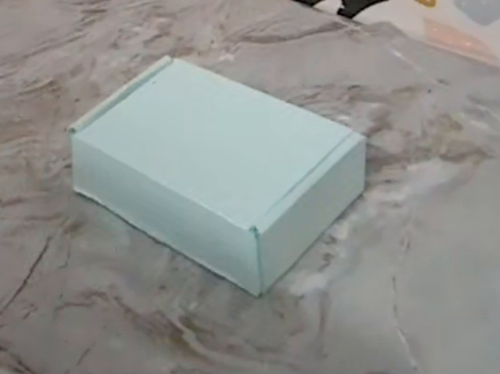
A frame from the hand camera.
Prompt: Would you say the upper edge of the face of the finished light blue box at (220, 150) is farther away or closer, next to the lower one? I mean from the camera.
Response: farther away

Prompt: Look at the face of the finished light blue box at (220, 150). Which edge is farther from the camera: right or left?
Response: the left edge

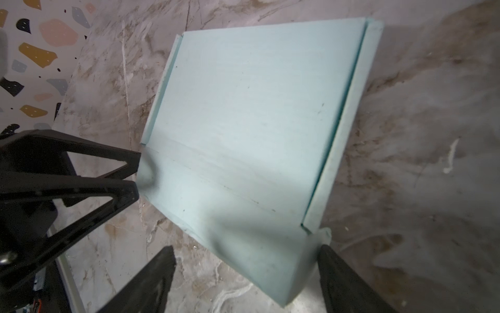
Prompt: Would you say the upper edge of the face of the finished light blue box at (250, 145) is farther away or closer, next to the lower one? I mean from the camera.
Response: farther away

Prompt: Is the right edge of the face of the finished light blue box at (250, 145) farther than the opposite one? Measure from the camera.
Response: nope

